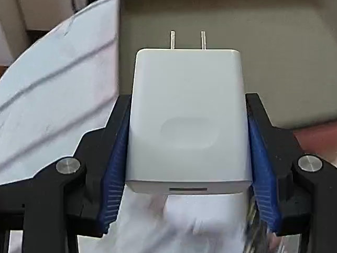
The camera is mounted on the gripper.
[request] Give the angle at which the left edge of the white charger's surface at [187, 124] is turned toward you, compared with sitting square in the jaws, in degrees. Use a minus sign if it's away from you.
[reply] -1
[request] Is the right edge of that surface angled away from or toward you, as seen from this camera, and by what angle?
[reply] 0°
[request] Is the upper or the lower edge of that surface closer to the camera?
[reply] Lower
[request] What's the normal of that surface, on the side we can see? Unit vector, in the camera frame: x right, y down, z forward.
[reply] [-0.05, -0.36, -0.93]
